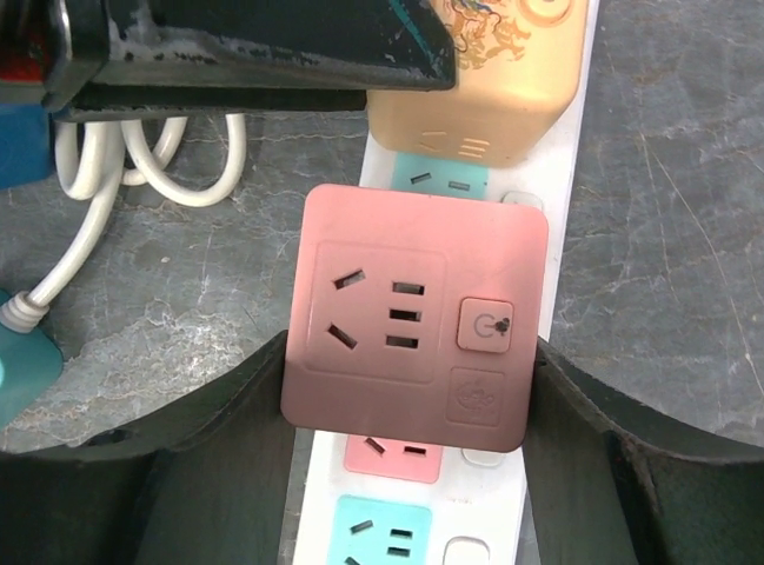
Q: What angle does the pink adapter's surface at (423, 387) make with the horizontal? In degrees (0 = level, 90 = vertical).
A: 3°
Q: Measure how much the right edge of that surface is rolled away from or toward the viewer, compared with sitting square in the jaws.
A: 0°
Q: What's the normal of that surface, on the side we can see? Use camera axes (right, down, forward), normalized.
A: (-0.07, -0.03, -1.00)
